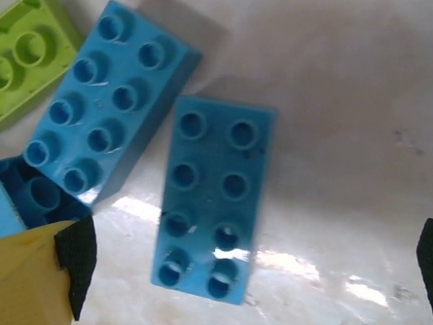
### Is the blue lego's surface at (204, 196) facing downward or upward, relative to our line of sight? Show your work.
Normal (right, down, forward): (-0.20, 0.21, -0.96)
Result: Downward.

